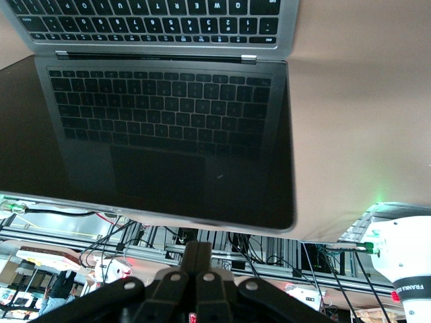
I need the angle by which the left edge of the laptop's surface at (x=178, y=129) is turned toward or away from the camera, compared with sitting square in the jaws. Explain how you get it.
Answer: Normal (right, down, forward): x=-0.05, y=-0.66, z=-0.75
Line between the fingertips: x=1.00, y=-0.01, z=0.00
Result: 3° away from the camera
